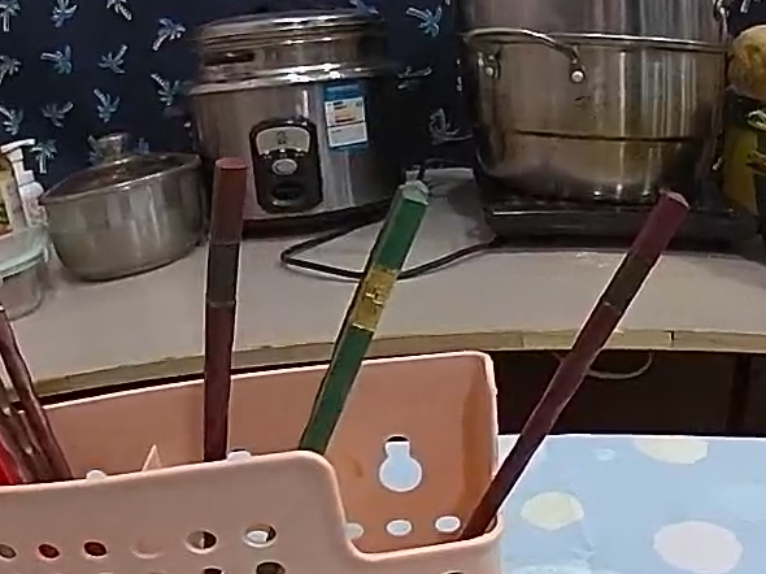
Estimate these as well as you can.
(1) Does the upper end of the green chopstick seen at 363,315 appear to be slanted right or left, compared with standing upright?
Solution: Right.
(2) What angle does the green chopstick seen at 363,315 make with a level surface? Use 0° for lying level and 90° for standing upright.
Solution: 63°.
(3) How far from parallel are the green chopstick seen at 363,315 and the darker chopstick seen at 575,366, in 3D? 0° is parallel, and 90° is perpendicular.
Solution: 5°.
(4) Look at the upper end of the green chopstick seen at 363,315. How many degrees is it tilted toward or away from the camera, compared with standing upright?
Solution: Toward by 6°.
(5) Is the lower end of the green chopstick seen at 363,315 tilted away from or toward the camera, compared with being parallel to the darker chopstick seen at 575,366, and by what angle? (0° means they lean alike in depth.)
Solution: Away by 4°.
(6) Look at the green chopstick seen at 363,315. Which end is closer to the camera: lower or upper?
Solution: Upper.
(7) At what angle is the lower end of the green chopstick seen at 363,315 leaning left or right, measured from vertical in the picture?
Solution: Left by 22°.
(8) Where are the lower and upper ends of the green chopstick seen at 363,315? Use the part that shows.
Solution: 310,451 and 419,181
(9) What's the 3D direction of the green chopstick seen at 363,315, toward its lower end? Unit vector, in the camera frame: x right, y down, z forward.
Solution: [-0.35, 0.87, 0.35]
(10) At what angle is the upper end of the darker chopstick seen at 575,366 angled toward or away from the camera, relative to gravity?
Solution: Away by 7°.
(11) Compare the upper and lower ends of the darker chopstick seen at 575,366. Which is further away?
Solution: Lower.
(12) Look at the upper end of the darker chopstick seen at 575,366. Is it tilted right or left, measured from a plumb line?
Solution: Right.
